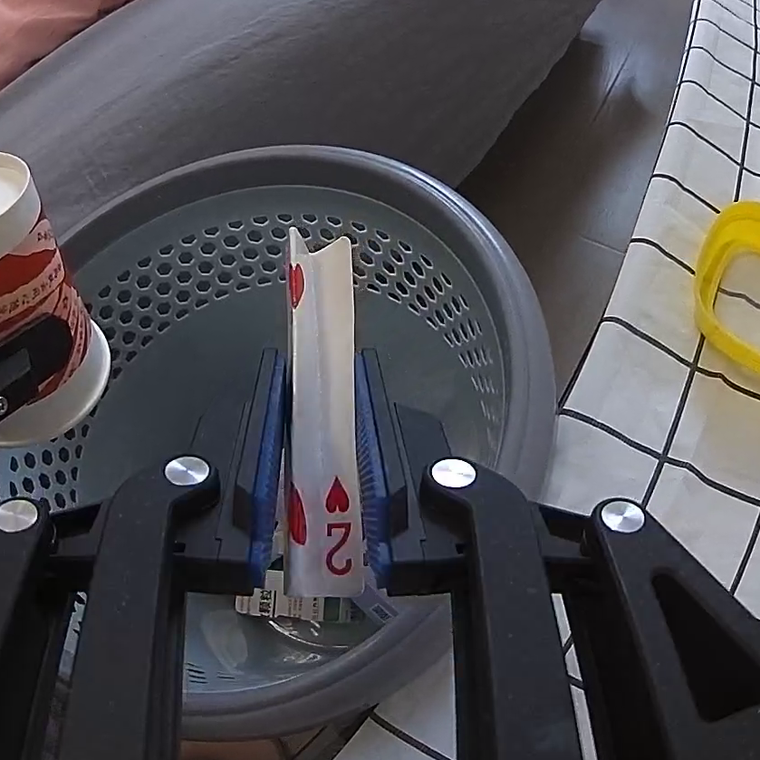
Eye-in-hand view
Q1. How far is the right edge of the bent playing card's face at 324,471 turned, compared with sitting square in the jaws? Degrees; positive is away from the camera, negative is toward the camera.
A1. 9

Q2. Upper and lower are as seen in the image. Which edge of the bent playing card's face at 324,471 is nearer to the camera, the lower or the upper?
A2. lower

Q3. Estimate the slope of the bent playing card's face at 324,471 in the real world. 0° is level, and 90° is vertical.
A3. 21°

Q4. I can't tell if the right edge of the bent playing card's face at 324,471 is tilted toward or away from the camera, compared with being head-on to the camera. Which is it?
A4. away

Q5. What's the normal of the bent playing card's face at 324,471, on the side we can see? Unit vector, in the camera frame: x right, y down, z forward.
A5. x=0.24, y=-0.45, z=-0.86

